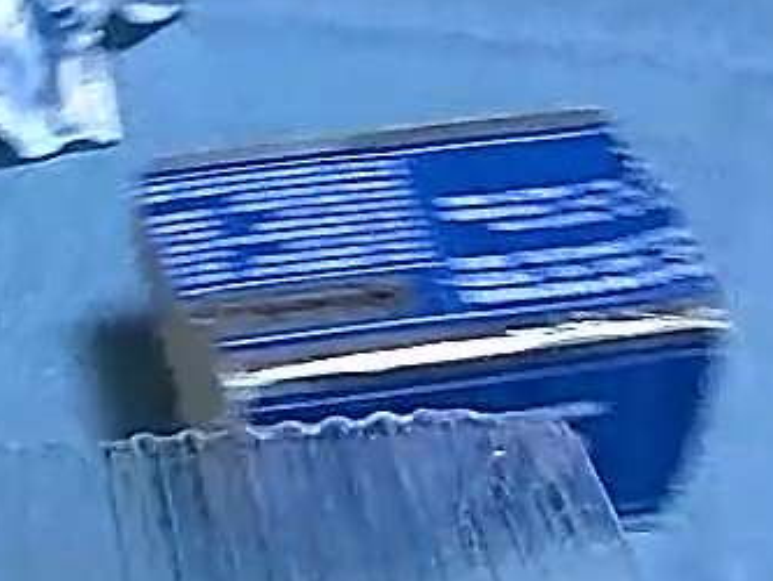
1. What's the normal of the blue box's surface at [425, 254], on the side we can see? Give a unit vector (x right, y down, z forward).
x=0.03, y=-0.67, z=-0.74
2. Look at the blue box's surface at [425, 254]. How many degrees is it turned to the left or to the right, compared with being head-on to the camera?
4 degrees right
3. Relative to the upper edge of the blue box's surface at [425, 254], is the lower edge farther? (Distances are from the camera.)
no
